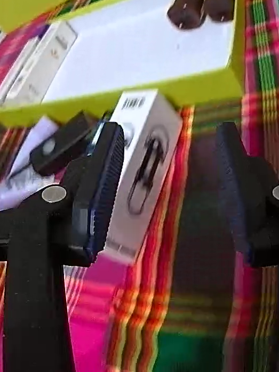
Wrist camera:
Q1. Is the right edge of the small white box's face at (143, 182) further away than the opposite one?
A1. yep

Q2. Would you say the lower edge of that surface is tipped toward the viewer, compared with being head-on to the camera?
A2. nope

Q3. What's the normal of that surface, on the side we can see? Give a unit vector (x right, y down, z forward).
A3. [0.80, 0.13, -0.58]

